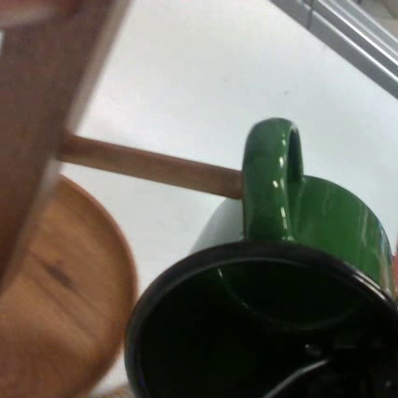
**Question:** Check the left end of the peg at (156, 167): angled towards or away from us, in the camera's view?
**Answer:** away from us

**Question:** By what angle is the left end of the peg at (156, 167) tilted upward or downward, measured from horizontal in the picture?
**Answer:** 12° upward

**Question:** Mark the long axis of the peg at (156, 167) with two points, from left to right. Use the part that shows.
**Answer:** (60, 147) and (243, 186)

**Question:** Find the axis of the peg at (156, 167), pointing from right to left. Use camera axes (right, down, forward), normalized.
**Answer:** [-0.93, -0.20, 0.32]

